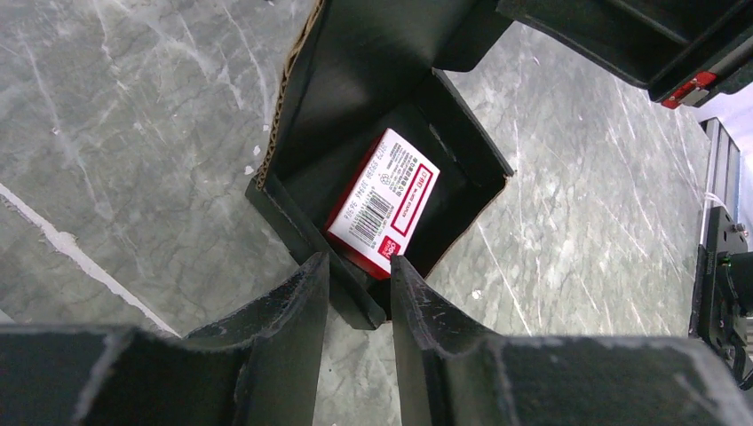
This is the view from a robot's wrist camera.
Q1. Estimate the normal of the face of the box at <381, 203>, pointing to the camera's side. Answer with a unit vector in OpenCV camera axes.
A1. [0.49, -0.25, -0.83]

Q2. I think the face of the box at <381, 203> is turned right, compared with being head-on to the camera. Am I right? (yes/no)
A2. Yes

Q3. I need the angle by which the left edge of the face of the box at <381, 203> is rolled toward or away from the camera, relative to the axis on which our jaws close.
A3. 29° toward the camera

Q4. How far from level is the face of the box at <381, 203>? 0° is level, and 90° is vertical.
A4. 2°

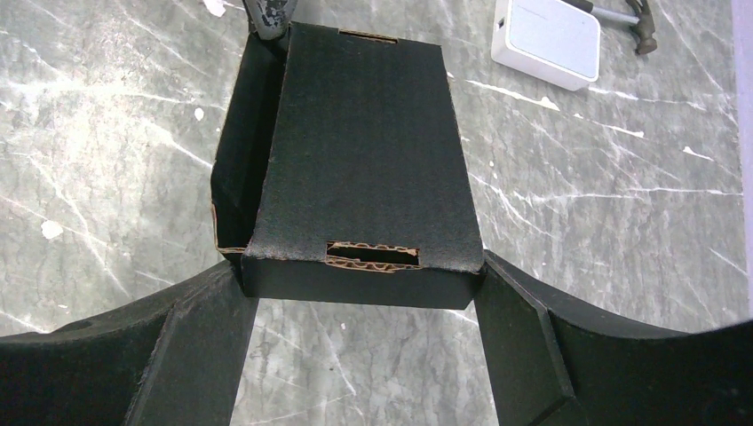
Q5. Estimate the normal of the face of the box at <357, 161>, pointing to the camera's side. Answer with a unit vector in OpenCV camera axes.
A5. [0.17, -0.56, -0.81]

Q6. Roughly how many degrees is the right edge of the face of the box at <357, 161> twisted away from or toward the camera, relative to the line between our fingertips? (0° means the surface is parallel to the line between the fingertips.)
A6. 11° away from the camera

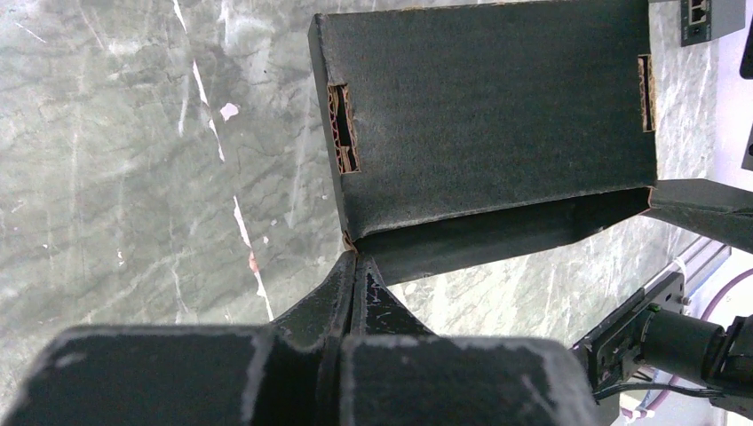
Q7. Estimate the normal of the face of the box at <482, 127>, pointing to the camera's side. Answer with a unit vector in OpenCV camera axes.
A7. [0.18, 0.09, -0.98]

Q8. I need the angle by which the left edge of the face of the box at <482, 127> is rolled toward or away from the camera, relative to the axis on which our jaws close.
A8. 10° toward the camera

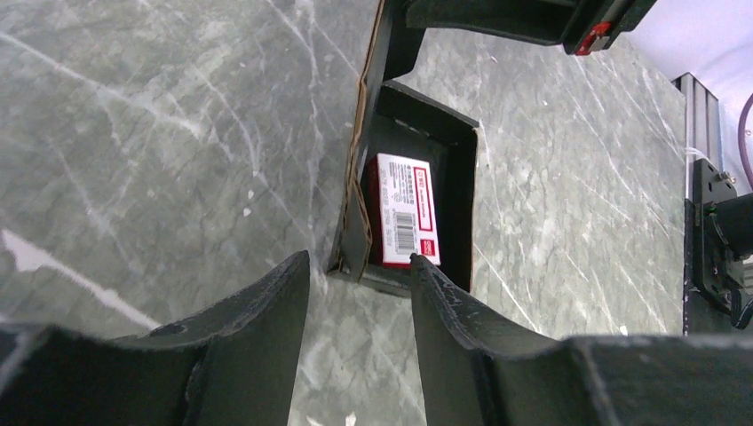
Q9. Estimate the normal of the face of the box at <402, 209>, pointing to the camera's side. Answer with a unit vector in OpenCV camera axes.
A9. [0.42, -0.34, -0.85]

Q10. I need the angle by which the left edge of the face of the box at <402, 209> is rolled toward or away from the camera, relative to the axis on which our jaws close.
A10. 24° toward the camera

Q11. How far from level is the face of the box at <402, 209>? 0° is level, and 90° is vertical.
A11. 2°

